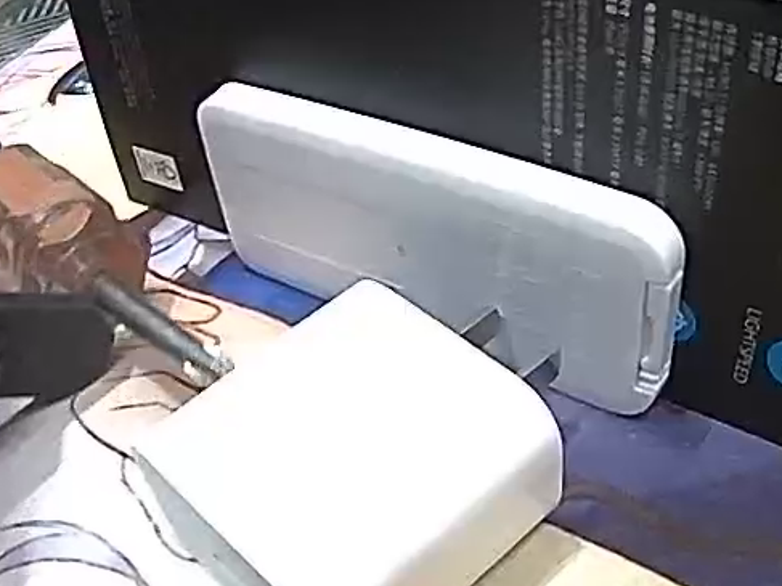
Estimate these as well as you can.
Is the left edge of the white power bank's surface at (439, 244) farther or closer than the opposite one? Farther
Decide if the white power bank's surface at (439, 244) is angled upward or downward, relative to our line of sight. Down
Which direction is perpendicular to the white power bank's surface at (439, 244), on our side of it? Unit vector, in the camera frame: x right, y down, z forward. (-0.56, 0.59, -0.58)
